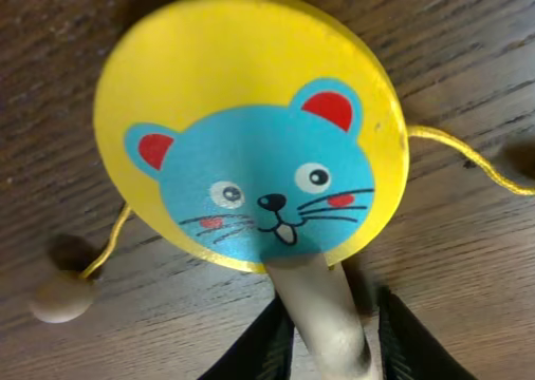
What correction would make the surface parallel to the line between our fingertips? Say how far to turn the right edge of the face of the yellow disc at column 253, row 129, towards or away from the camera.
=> turn it towards the camera by 3°
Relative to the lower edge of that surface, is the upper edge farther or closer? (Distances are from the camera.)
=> closer
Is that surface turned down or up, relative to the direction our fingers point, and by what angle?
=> down by 10°
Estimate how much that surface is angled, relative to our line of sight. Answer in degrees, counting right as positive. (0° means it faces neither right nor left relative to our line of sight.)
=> -11
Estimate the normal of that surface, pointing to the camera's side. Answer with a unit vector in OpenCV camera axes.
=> (-0.12, 0.59, -0.80)
